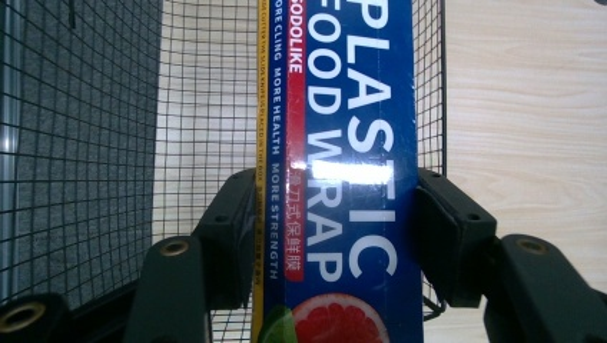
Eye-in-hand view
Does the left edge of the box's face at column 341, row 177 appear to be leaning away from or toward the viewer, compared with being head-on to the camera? toward the viewer
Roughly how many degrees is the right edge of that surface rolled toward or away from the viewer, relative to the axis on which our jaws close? 12 degrees away from the viewer
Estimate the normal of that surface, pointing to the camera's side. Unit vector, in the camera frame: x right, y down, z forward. (0.20, -0.14, -0.97)
